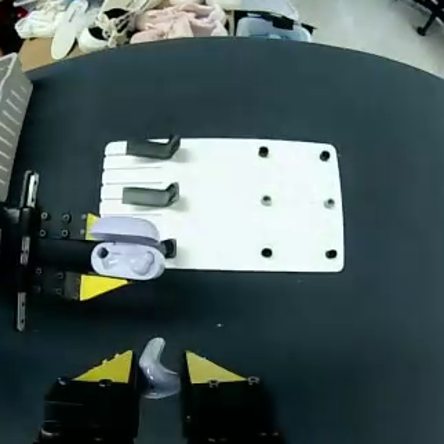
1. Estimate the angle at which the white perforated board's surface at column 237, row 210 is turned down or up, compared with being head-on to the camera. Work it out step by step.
Normal (right, down, forward): [0.01, -0.16, -0.99]
Result: Up by 12°.
